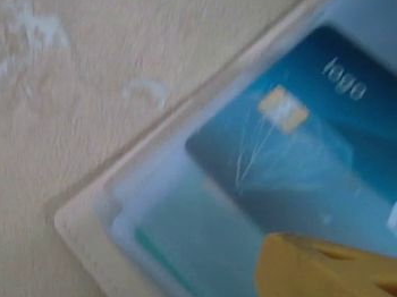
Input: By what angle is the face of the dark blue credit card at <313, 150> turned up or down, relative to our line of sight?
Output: up by 11 degrees
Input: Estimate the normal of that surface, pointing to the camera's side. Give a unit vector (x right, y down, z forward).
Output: [0.04, -0.18, -0.98]
